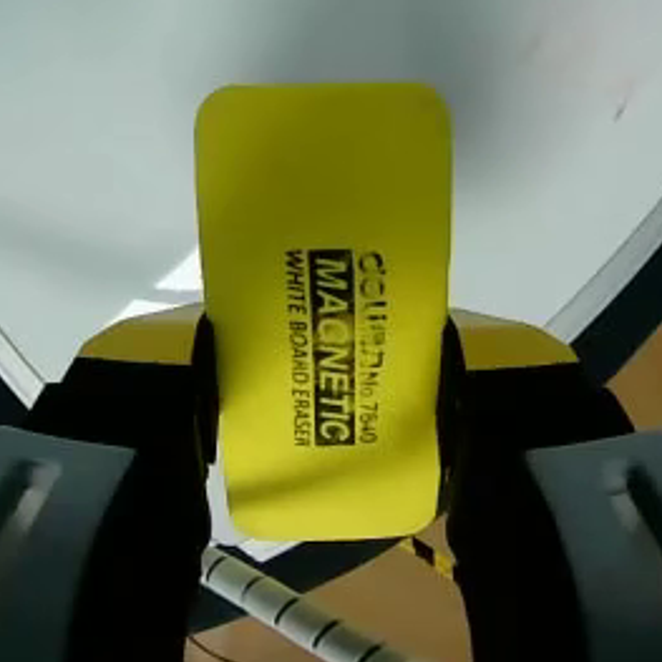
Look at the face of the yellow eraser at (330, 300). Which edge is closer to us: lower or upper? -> Upper.
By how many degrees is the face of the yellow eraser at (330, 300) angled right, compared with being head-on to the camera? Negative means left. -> 2
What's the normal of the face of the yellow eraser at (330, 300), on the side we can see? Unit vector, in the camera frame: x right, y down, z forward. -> (0.04, 0.31, -0.95)
